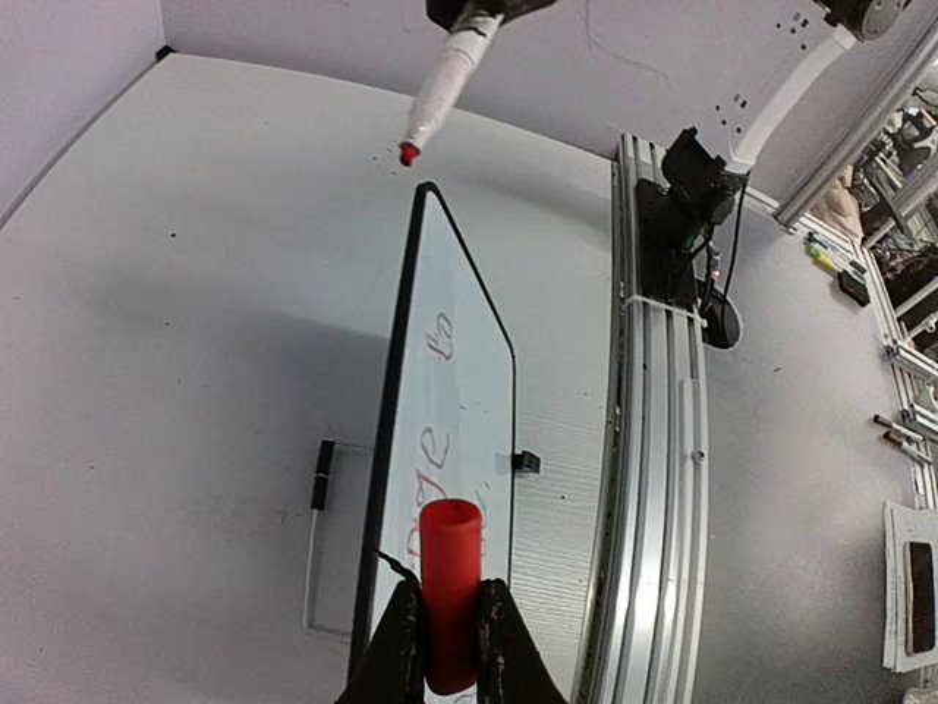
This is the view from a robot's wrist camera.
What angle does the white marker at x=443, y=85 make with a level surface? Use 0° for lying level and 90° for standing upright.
19 degrees
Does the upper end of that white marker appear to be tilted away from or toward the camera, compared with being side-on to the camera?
away
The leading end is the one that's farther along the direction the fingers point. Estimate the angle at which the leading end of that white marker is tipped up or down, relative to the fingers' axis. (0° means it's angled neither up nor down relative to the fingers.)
51 degrees up
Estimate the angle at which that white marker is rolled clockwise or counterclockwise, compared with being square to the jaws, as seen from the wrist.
24 degrees clockwise
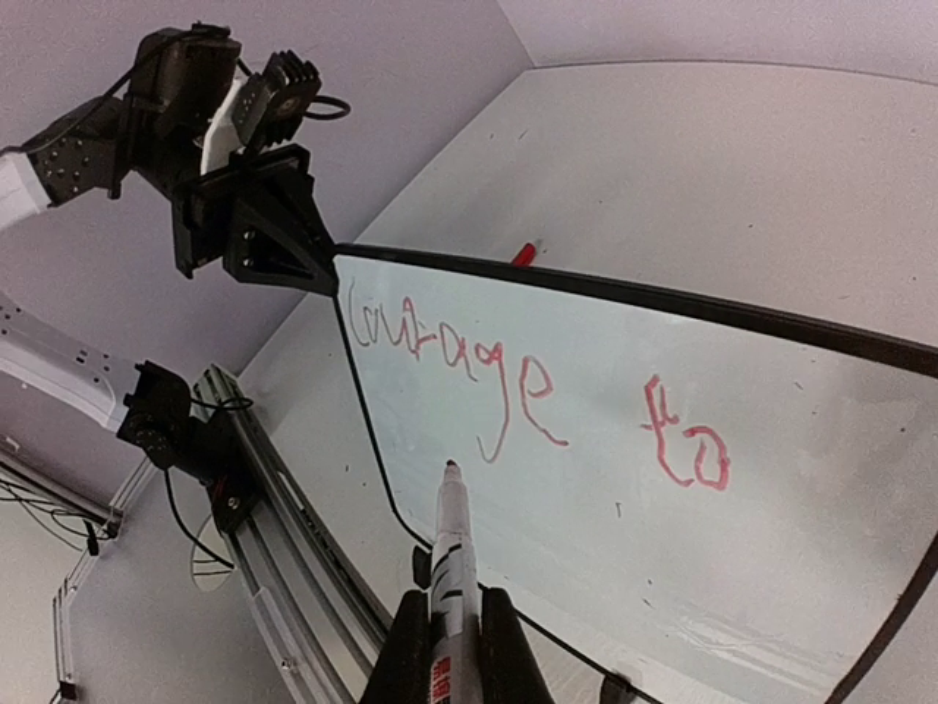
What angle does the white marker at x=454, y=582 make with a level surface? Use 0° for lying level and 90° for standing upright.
27 degrees
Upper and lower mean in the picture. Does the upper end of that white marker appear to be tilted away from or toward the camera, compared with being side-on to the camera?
away
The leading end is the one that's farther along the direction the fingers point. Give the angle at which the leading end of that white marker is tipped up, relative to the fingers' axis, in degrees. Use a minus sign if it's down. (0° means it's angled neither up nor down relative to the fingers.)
-9
